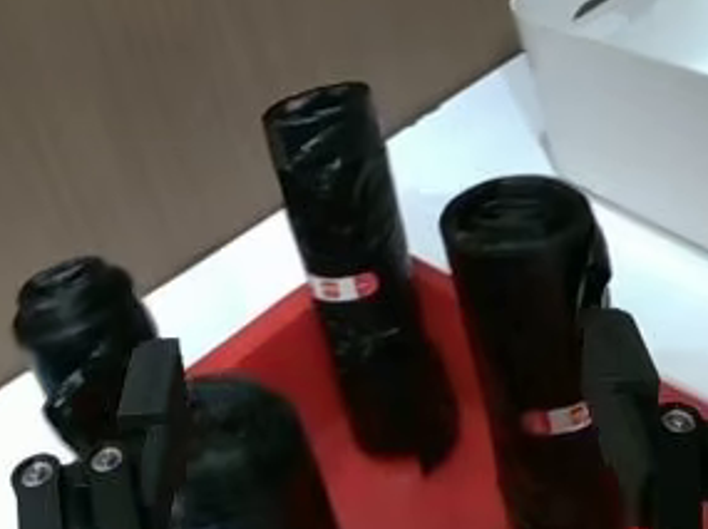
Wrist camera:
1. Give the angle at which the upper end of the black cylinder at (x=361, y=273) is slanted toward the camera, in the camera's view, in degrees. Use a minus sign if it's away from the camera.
33
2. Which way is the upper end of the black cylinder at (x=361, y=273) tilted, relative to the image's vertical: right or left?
Left.
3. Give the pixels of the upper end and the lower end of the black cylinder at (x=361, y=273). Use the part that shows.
(x=311, y=89) and (x=415, y=471)
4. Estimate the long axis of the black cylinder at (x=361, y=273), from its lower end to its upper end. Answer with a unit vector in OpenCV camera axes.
(-0.23, -0.83, -0.51)
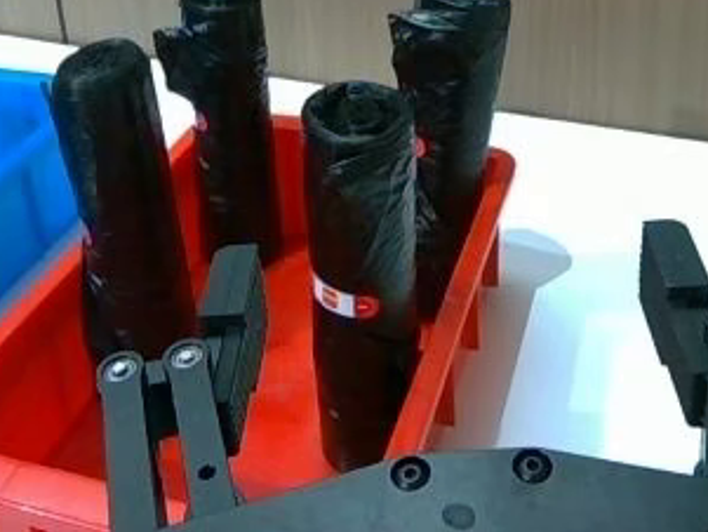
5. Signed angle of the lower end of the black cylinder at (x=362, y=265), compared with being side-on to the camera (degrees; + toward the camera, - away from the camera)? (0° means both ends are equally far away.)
-40
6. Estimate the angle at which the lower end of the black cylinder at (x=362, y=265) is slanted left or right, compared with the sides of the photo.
0°.
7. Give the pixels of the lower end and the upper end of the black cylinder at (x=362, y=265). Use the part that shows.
(x=360, y=468) and (x=363, y=83)
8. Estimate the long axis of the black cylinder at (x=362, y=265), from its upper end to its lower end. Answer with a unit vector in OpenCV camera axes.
(0.01, 0.79, 0.62)
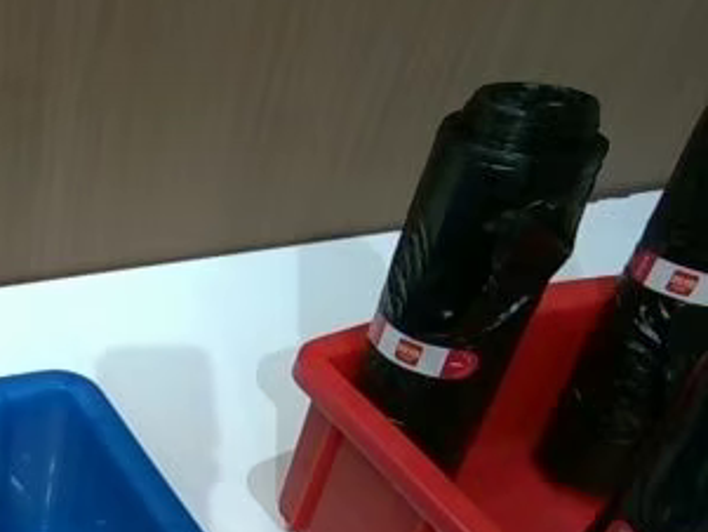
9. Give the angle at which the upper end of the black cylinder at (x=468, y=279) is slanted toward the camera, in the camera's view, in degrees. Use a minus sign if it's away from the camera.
26
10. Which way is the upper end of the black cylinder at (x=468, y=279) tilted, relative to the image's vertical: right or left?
Right.
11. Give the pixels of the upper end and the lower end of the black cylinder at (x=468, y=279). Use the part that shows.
(x=550, y=85) and (x=395, y=451)
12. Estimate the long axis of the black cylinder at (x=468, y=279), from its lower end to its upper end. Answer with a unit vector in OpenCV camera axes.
(0.24, -0.86, -0.44)
